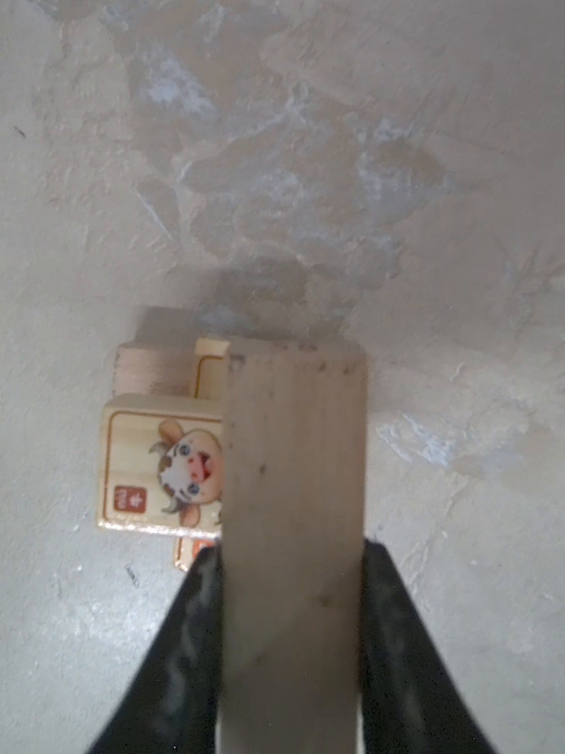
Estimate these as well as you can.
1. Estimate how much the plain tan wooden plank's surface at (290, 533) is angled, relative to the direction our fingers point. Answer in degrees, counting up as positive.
30
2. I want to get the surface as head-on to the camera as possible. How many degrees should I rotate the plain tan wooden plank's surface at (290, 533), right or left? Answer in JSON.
{"turn": "left", "degrees": 1}
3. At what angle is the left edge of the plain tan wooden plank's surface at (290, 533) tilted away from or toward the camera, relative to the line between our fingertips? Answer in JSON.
{"direction": "none", "degrees": 0}
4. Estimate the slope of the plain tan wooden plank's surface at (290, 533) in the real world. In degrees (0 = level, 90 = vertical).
5°
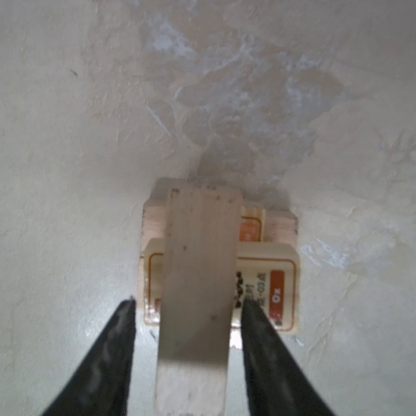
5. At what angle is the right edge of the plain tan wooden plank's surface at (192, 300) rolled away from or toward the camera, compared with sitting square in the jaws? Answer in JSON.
{"direction": "toward", "degrees": 5}
